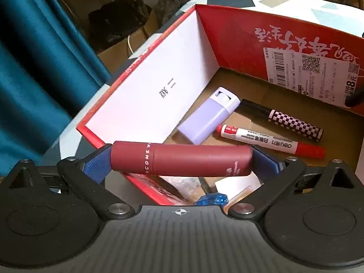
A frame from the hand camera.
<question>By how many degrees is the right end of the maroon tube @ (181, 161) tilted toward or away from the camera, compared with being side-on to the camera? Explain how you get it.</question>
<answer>Ends: right (252, 161); left (110, 157)
Axis, left to right (right, down, forward): [1.00, 0.03, -0.03]
Result: 2 deg toward.</answer>
